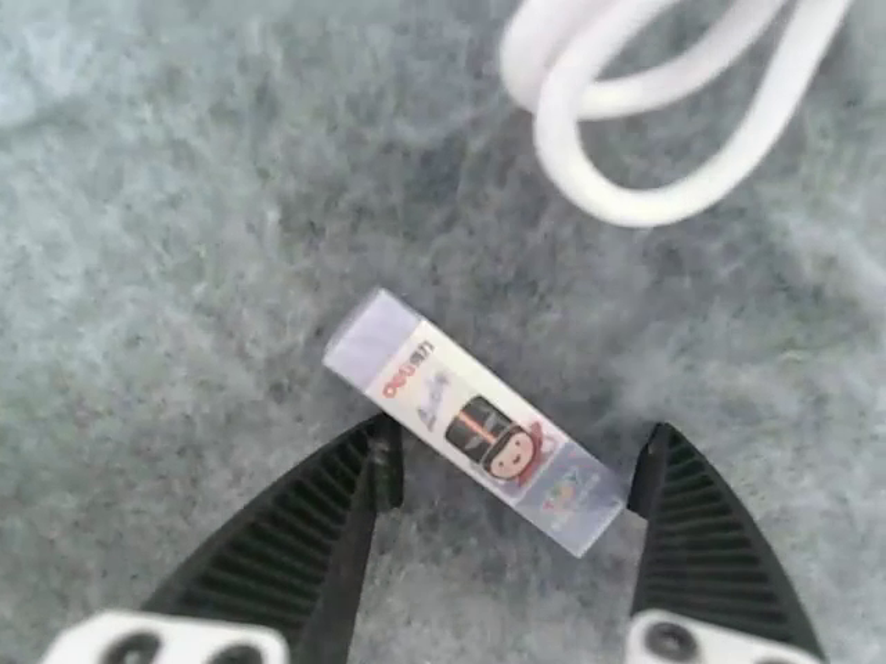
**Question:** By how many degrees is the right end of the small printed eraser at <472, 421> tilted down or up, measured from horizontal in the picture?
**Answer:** down by 39 degrees

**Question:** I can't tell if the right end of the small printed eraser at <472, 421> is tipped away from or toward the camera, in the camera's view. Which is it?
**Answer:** away from the camera

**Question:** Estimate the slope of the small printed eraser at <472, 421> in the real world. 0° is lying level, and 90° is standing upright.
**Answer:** 2 degrees

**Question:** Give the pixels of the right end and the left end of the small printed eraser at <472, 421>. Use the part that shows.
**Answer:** <606, 531> and <346, 318>

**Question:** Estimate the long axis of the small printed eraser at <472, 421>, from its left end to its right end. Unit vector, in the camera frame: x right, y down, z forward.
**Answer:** x=0.76, y=0.64, z=0.15

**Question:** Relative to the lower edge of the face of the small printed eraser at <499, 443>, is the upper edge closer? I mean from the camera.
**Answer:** yes

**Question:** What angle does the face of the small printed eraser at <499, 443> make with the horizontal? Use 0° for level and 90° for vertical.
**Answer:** 3 degrees

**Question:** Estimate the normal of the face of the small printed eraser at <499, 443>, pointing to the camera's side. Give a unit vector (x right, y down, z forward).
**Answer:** x=0.05, y=0.18, z=-0.98

